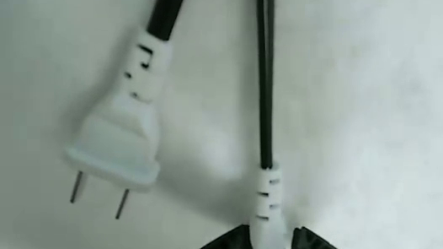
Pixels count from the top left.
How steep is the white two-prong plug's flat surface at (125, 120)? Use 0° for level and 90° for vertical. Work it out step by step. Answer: Normal (right, down, forward): x=-0.10, y=0.38, z=-0.92
Up: x=-0.15, y=0.41, z=-0.90
Result: 3°
